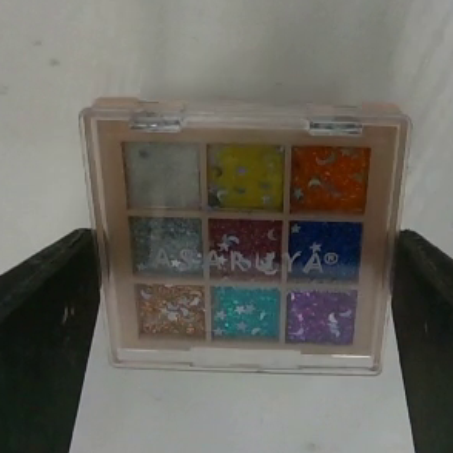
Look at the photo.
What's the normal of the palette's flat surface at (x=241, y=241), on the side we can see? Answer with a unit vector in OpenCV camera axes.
x=-0.09, y=0.46, z=-0.89

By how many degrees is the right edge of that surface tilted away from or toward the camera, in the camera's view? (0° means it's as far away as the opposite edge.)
Toward the camera by 4 degrees

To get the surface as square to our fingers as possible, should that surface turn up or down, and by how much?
Turn it down by 28 degrees

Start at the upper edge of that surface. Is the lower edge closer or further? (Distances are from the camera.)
Further

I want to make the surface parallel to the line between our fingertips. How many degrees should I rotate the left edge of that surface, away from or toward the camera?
Turn it toward the camera by 1 degree

